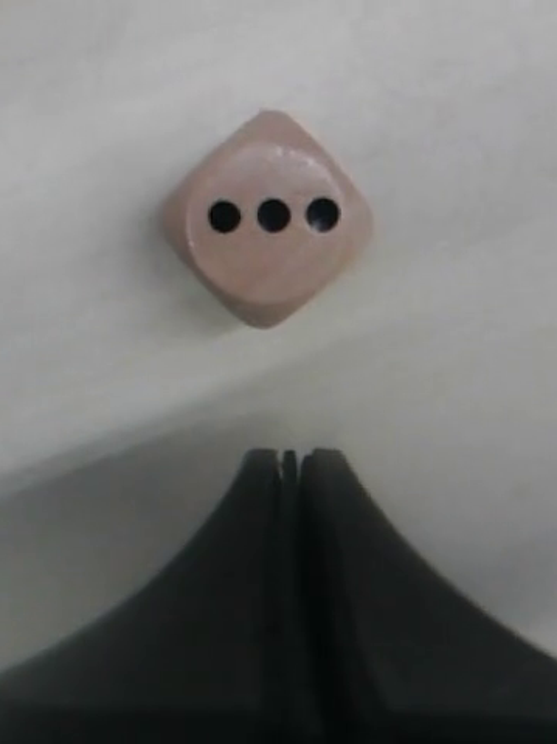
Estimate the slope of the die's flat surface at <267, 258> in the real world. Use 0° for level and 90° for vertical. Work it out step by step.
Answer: Normal (right, down, forward): (0.04, 0.11, -0.99)
Up: (0.04, 0.18, -0.98)
Result: 4°.
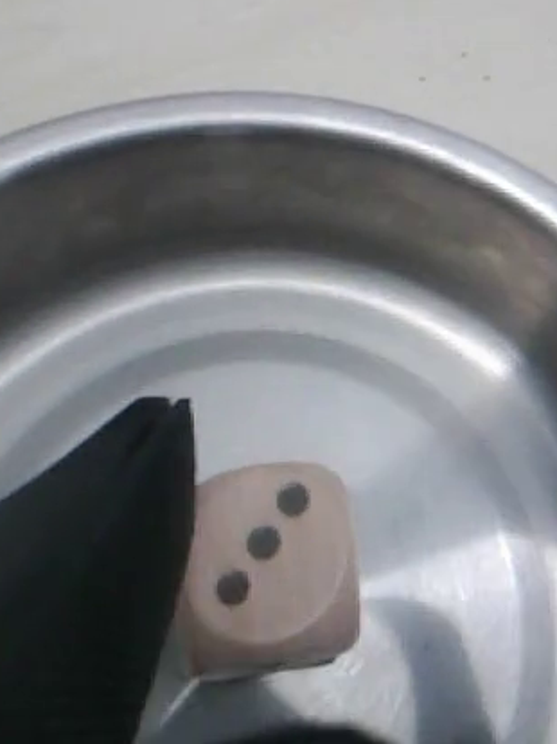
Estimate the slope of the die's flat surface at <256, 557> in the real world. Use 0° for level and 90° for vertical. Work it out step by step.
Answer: Normal (right, down, forward): (0.07, -0.36, -0.93)
Up: (0.01, -0.41, -0.91)
Result: 5°.
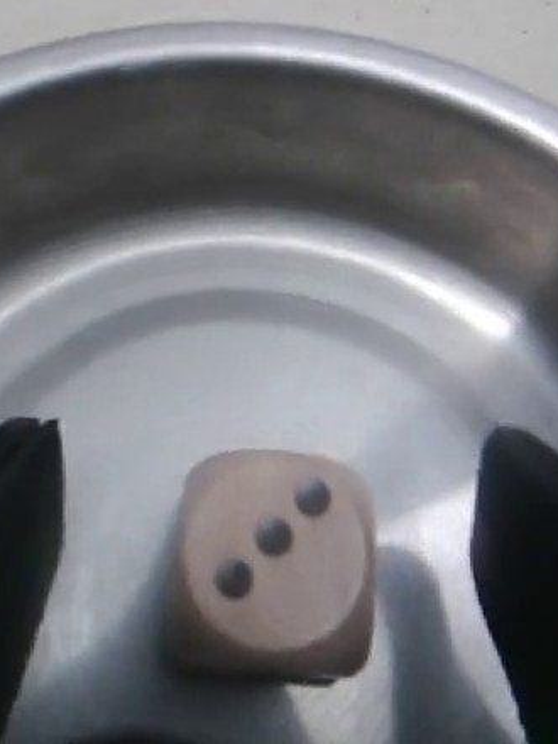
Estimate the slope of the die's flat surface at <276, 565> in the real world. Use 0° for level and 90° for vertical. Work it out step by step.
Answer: Normal (right, down, forward): (0.11, -0.32, -0.94)
Up: (0.06, -0.40, -0.92)
Result: 6°.
